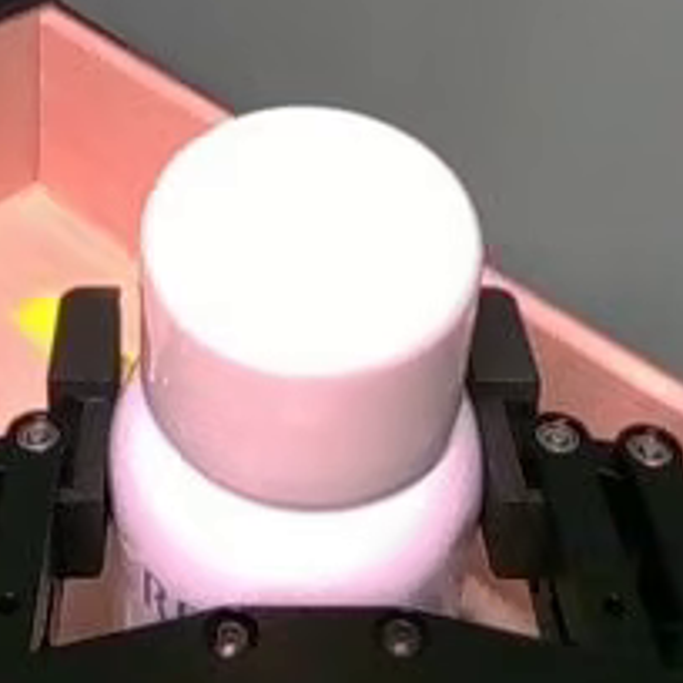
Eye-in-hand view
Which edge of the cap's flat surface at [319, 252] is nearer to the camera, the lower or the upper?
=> lower
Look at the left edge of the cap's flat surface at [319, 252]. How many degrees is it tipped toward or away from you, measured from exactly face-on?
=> toward by 1°
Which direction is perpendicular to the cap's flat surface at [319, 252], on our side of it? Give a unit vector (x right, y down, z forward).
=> x=0.03, y=-0.65, z=-0.76
